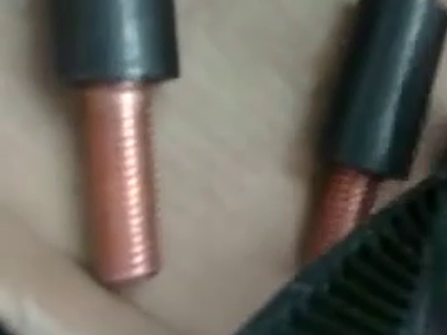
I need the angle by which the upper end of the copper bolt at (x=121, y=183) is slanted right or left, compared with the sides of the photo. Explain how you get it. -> Ends: upper (x=113, y=84); lower (x=128, y=284)
Result: 4 deg left.
